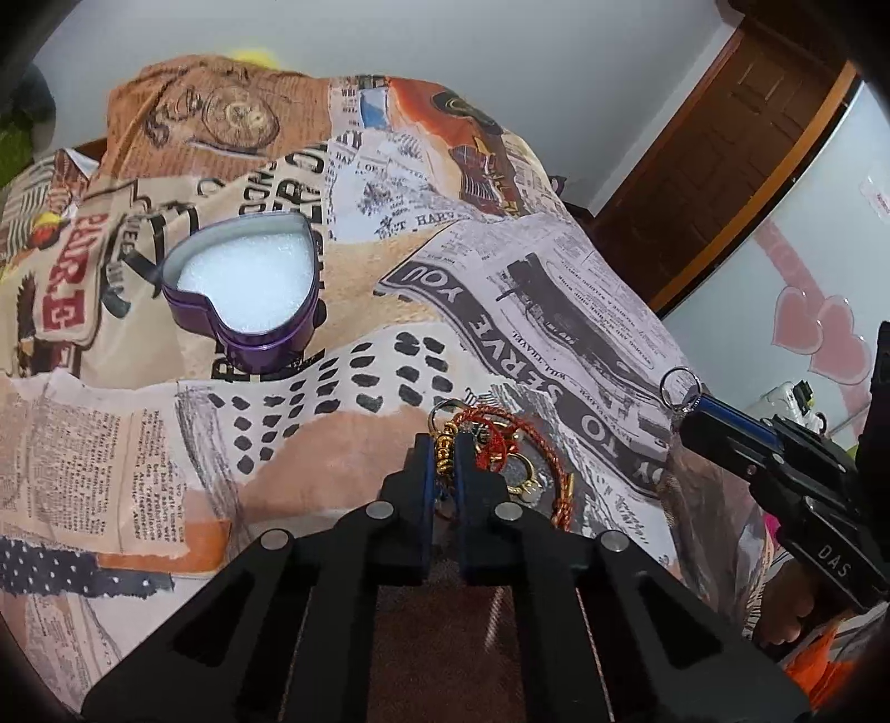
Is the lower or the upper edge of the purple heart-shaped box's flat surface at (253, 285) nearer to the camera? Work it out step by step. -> Normal (right, down, forward): (0.31, -0.54, -0.79)
Result: The lower edge
